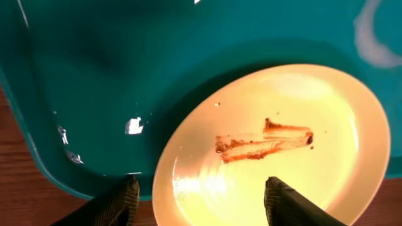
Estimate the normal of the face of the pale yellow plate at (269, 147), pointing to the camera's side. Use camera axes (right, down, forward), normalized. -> [0.13, 0.40, -0.91]
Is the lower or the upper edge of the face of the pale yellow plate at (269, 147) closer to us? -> upper
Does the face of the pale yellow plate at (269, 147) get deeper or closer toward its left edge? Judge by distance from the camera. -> closer
